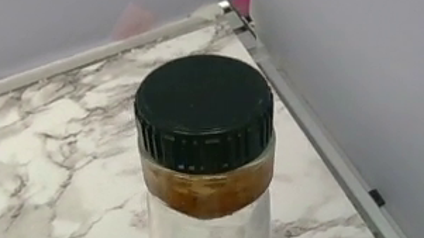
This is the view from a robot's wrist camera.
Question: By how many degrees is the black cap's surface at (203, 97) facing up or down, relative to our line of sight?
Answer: 48 degrees up.

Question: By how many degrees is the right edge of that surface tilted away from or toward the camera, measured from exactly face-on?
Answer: 7 degrees toward the camera.

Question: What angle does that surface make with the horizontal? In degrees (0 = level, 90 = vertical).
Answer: 7 degrees.

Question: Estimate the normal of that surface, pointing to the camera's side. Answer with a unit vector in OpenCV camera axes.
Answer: x=-0.07, y=-0.72, z=-0.69

